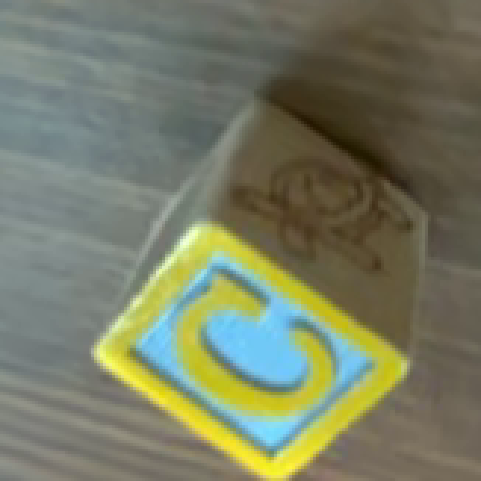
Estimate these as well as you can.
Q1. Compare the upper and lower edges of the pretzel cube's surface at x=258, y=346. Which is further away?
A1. lower

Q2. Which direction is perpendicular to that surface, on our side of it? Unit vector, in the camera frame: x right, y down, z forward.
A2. (-0.19, 0.57, -0.80)

